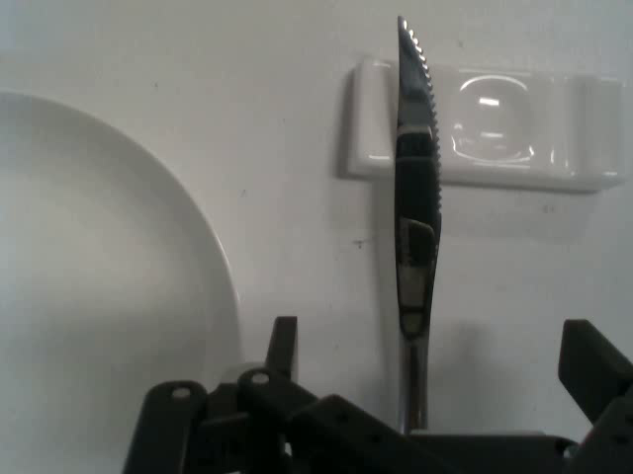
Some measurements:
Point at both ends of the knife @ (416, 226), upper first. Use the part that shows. (418, 16) and (415, 433)
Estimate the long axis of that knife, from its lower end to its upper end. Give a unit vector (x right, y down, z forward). (-0.01, -1.00, -0.08)
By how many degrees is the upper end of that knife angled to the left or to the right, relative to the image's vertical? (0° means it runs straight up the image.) 0 deg.
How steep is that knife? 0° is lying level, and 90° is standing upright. 5 deg.
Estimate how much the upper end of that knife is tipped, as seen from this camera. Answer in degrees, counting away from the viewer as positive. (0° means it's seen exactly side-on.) -4
